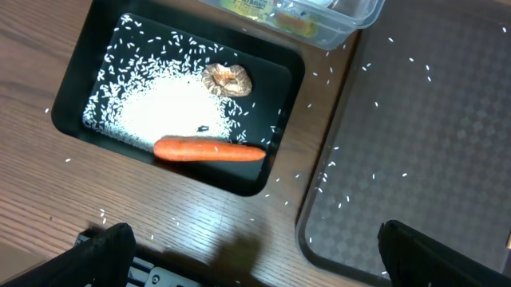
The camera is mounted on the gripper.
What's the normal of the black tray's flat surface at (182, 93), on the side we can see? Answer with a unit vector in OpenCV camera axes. (0.00, -0.03, -1.00)
